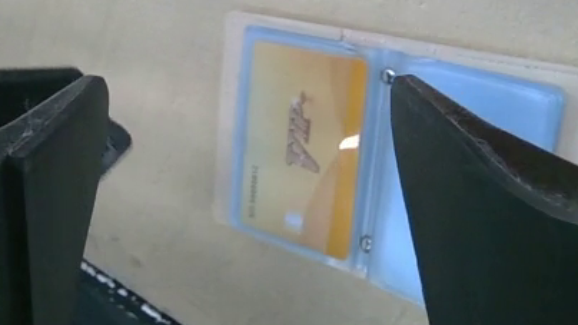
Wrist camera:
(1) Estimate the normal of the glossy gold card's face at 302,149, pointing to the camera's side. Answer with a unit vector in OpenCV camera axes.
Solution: x=-0.56, y=0.23, z=-0.79
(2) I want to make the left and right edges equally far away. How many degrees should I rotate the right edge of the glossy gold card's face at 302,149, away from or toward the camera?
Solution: turn it away from the camera by 34°
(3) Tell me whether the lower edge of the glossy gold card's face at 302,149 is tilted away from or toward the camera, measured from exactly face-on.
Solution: away
